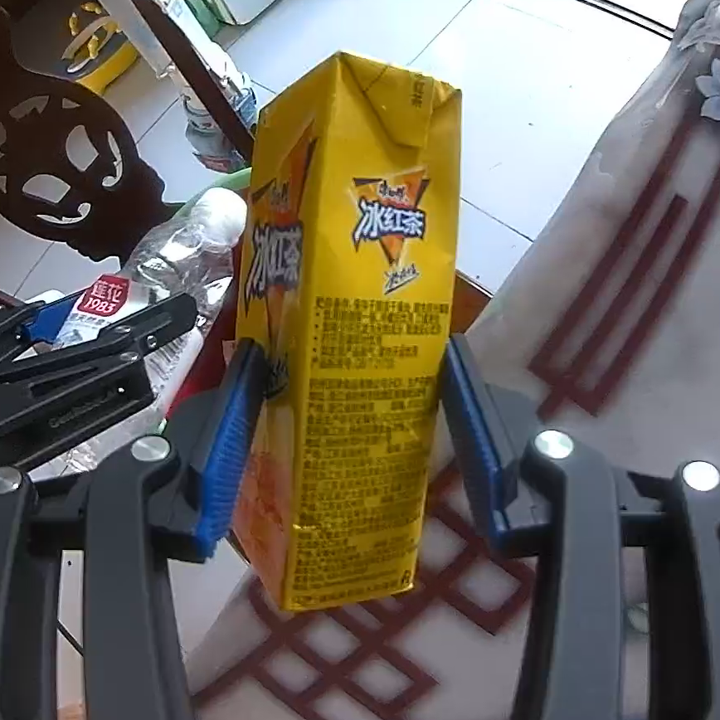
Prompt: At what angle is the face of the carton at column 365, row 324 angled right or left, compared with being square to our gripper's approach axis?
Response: Right by 23 degrees

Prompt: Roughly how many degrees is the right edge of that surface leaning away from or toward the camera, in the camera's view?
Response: Away by 24 degrees

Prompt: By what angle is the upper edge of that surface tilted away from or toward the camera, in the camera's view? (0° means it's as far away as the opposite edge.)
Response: Toward by 7 degrees

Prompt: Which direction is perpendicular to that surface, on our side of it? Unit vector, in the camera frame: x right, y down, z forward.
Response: x=0.39, y=0.17, z=-0.90

